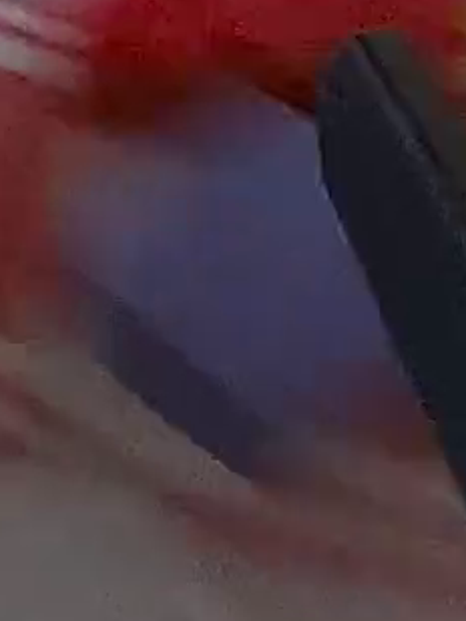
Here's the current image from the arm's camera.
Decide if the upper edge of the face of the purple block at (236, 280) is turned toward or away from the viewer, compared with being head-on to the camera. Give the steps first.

Normal (right, down, forward): (0.06, -0.48, -0.88)
Result: away

